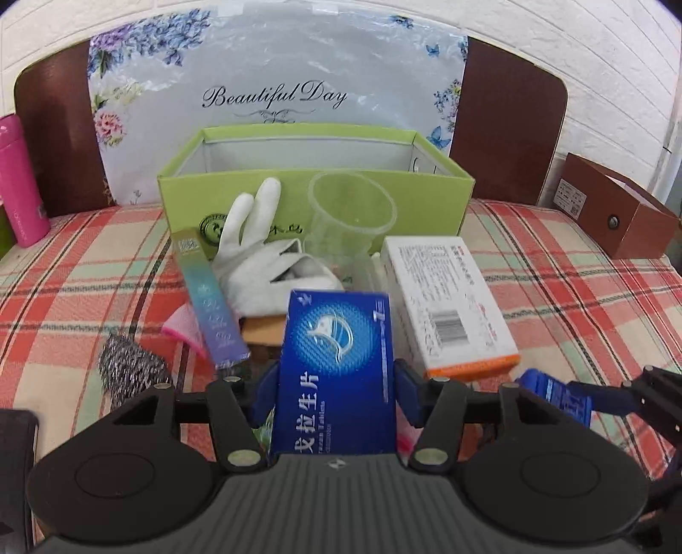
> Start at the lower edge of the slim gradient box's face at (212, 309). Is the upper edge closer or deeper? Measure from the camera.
deeper
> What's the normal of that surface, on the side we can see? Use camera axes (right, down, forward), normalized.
(0.12, -0.75, -0.65)
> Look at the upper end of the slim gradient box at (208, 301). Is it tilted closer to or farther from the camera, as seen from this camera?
farther from the camera
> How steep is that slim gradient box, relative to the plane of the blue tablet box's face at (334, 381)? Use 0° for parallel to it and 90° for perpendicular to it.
5 degrees
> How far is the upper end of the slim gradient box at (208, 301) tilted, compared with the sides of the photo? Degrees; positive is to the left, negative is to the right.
21
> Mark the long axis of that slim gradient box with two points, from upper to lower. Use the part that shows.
(186, 237) and (235, 364)
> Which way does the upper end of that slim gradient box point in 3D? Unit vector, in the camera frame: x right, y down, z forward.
(-0.53, -0.60, 0.60)
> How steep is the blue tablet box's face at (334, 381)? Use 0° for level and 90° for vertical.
6 degrees
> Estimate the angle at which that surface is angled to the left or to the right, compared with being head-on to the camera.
to the right by 2 degrees
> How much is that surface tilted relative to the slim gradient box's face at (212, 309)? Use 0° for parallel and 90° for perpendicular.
9 degrees
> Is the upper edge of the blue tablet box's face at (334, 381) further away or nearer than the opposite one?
further away
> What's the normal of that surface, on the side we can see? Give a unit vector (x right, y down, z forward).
(0.05, -0.66, -0.75)
